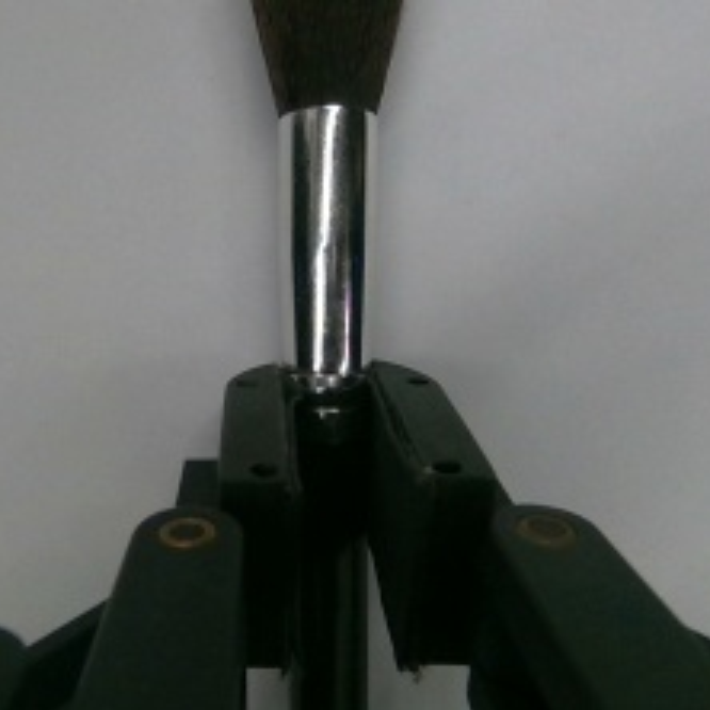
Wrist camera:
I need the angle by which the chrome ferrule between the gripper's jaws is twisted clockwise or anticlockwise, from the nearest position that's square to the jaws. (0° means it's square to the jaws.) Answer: Clockwise by 1°
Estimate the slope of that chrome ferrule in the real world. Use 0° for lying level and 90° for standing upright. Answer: 7°
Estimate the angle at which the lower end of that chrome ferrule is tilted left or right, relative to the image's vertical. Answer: Left by 2°
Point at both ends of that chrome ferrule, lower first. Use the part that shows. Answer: (321,391) and (330,106)
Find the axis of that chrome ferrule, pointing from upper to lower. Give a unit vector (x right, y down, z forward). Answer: (-0.04, 0.99, 0.12)
